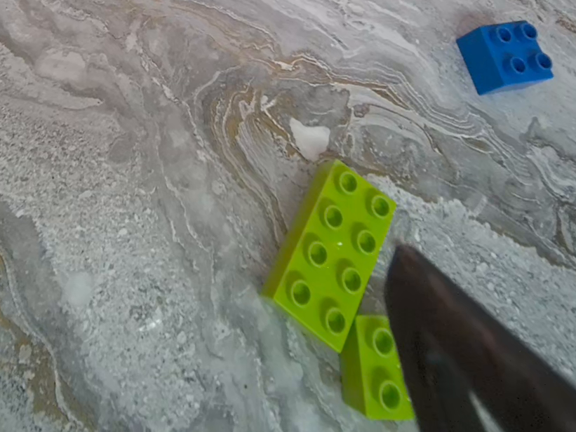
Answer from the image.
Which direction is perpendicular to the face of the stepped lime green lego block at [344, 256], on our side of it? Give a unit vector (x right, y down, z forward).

[0.34, -0.05, -0.94]

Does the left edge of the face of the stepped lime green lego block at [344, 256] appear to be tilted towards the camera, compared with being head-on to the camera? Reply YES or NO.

YES

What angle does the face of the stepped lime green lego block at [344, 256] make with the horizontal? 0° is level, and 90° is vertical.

2°

